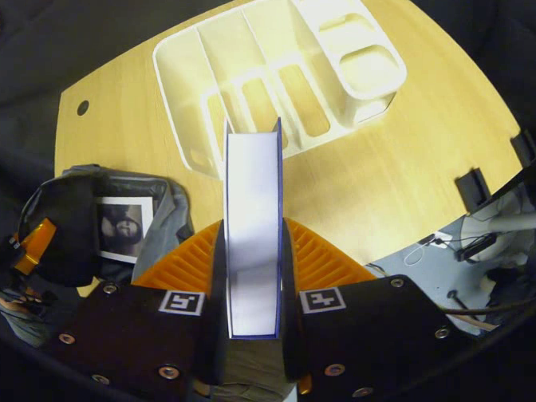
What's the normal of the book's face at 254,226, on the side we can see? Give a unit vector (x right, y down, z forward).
x=0.06, y=0.02, z=-1.00
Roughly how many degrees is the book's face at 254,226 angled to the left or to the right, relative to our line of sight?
0°
